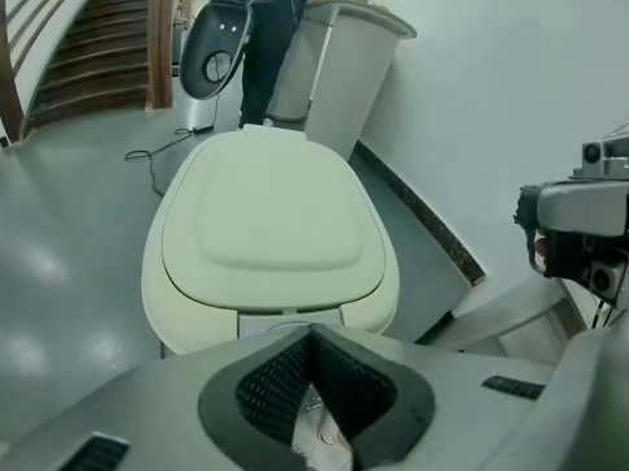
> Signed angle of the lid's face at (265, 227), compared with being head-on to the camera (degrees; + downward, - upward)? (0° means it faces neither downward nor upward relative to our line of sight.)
-39
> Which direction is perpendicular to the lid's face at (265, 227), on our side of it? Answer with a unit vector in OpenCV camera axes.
x=0.27, y=-0.60, z=-0.76
